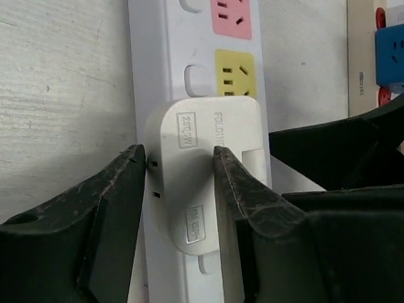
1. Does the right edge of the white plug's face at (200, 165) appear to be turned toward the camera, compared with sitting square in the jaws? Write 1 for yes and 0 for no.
0
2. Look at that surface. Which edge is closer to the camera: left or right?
the left edge
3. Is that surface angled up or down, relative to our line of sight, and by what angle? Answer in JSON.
{"direction": "down", "degrees": 5}
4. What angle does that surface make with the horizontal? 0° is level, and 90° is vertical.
13 degrees
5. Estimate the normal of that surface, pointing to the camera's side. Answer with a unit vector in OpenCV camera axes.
[0.57, 0.03, -0.82]
